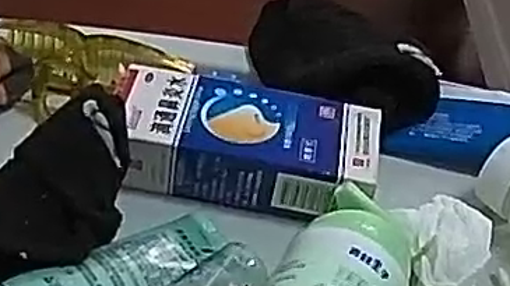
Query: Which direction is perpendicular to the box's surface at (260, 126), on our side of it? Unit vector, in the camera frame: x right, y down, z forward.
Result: [0.14, -0.74, -0.66]
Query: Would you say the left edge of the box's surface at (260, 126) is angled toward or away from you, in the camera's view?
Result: toward
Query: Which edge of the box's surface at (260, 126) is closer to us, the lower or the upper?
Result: lower
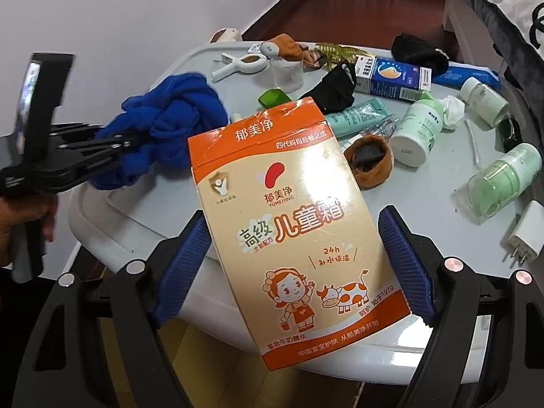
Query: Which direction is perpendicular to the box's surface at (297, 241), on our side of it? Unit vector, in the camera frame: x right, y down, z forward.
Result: [-0.10, -0.17, -0.98]
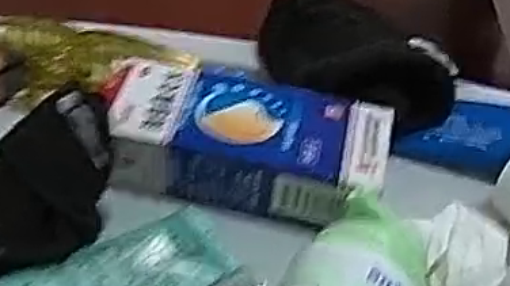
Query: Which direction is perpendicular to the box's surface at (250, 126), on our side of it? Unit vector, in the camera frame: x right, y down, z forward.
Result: [0.10, -0.73, -0.67]
